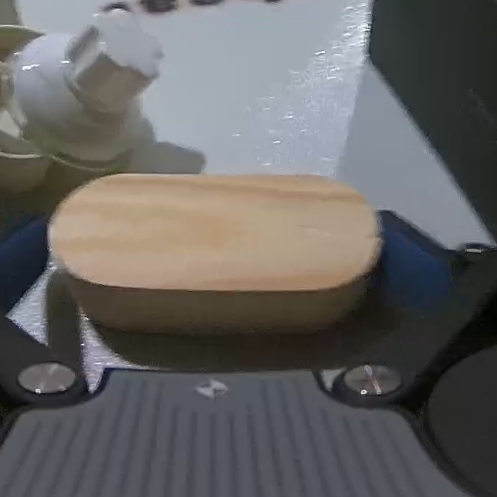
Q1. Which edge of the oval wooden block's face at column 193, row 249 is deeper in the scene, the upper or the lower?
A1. the upper edge

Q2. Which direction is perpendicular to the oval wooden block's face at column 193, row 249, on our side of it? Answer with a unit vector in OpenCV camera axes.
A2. x=-0.03, y=-0.52, z=-0.85

